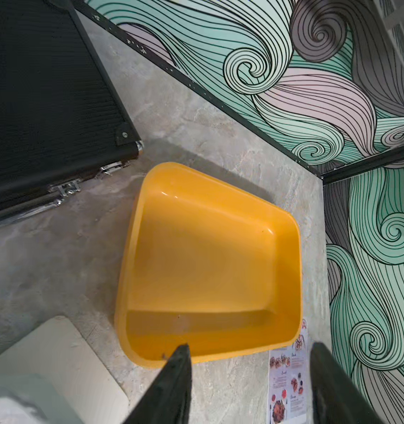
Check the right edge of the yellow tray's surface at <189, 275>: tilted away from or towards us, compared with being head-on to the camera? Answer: Away.
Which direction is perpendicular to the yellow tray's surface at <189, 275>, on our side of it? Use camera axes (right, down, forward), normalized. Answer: [0.54, -0.20, -0.82]
